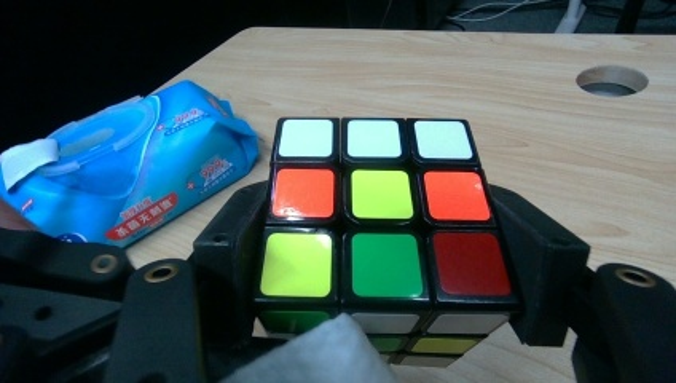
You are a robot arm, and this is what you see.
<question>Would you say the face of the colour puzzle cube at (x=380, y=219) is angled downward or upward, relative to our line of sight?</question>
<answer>Up</answer>
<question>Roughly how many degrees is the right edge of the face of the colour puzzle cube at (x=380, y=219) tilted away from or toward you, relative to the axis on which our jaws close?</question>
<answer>Toward by 1°</answer>
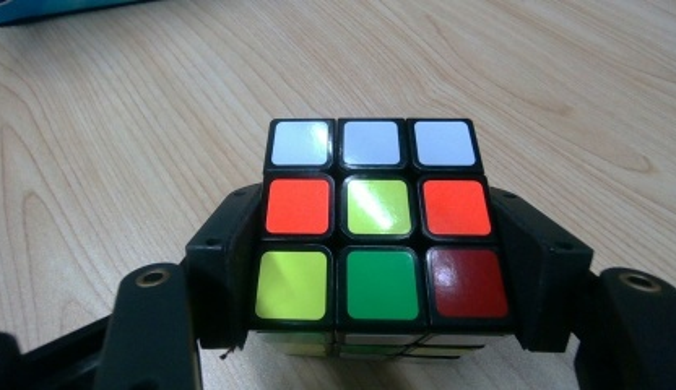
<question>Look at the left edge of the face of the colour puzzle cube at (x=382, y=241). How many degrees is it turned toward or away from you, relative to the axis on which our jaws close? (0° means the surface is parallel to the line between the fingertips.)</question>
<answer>Away by 3°</answer>
